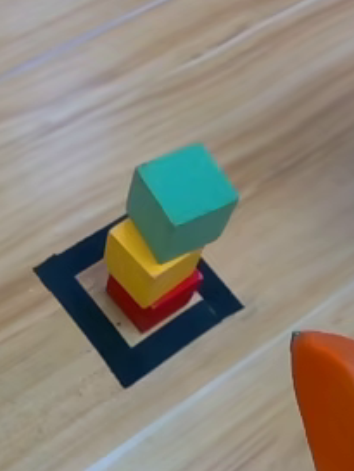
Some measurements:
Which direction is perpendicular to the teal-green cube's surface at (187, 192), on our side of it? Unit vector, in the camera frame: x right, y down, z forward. (0.21, -0.52, -0.83)
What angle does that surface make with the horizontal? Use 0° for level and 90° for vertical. 1°
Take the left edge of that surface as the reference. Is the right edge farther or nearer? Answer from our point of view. farther
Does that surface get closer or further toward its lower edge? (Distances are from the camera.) closer
